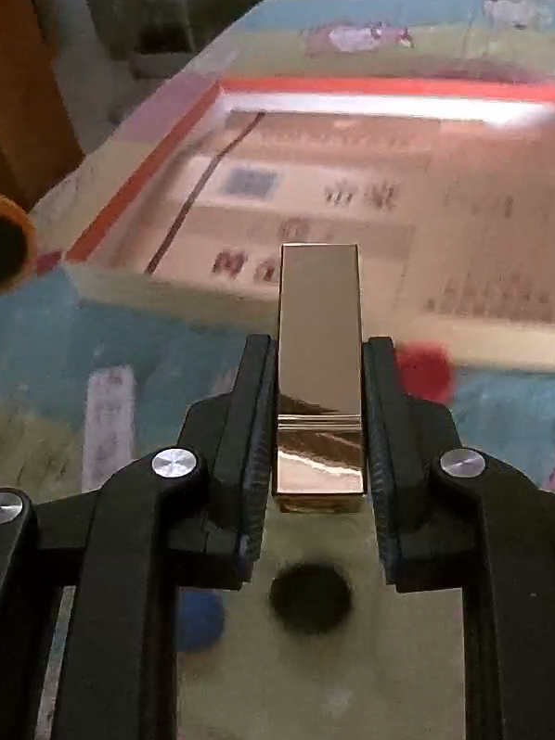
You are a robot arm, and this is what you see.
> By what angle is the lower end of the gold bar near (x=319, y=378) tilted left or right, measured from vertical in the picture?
right by 1°
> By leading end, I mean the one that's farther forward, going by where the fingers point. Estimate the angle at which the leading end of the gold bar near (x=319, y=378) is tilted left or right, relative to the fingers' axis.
left by 1°
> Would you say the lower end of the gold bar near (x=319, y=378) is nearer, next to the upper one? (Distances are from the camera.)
yes
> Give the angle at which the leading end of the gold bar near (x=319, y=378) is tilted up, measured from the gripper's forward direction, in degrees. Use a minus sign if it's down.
32
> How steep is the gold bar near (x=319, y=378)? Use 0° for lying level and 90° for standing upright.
9°
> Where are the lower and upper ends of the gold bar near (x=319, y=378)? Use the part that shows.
(x=321, y=510) and (x=317, y=244)
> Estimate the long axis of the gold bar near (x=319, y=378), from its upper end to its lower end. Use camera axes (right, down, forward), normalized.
(-0.03, 0.89, -0.45)
